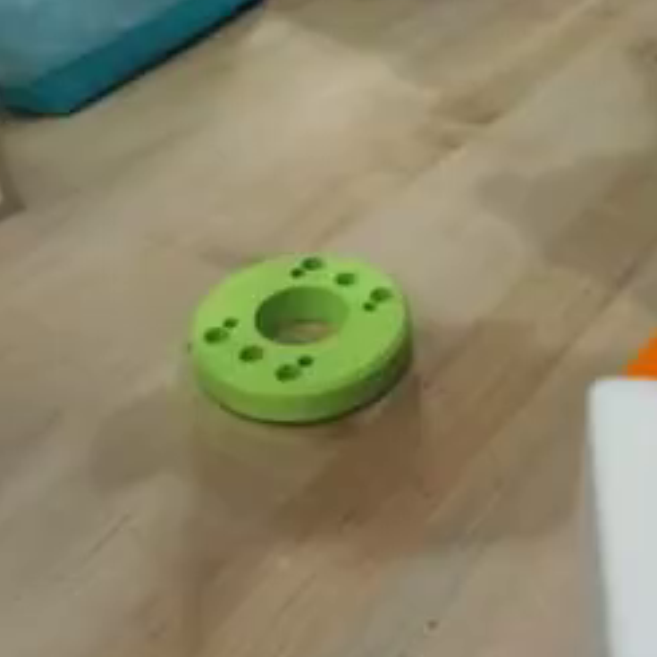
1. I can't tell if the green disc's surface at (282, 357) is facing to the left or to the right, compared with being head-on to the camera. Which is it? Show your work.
Normal (right, down, forward): x=-0.08, y=-0.74, z=-0.66
Result: left
